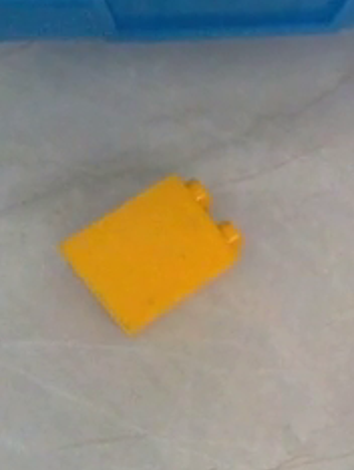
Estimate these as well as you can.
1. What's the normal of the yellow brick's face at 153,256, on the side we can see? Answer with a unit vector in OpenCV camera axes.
(-0.01, -0.16, -0.99)
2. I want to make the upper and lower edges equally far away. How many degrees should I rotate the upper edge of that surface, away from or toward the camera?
Turn it 8 degrees toward the camera.
